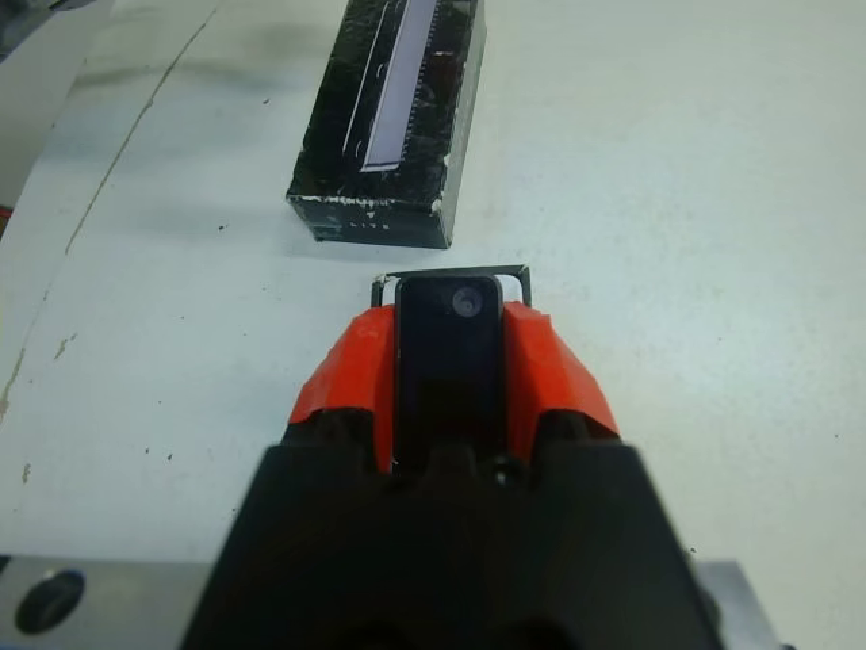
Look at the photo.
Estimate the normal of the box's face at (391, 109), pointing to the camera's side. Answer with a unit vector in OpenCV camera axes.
[-0.13, -0.35, -0.93]

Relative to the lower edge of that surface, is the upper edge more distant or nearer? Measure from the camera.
More distant

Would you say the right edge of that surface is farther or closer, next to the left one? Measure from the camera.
Closer

